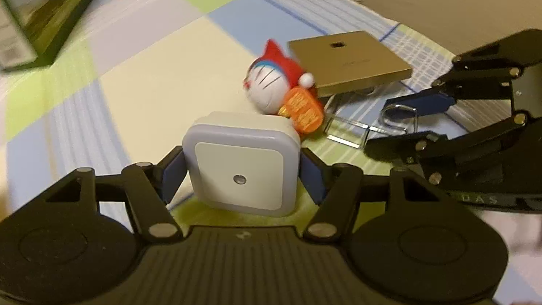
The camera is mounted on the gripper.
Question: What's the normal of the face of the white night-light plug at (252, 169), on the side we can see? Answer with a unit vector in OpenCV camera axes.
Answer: (-0.15, 0.49, -0.86)

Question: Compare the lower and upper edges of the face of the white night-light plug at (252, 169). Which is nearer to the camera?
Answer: Upper.

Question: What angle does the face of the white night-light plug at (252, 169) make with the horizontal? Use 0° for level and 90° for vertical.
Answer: 56 degrees.

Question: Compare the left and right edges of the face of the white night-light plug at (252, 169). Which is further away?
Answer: Left.

